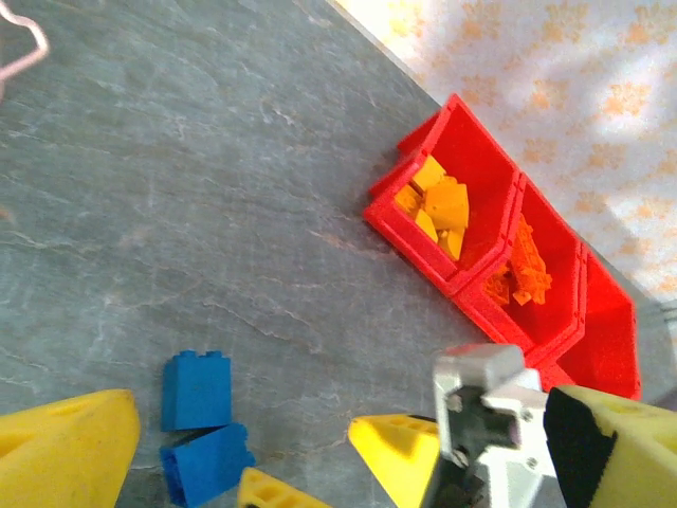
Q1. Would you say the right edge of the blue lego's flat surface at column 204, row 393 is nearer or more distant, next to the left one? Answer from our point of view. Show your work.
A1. Normal (right, down, forward): (0.57, -0.36, -0.74)
Result: More distant.

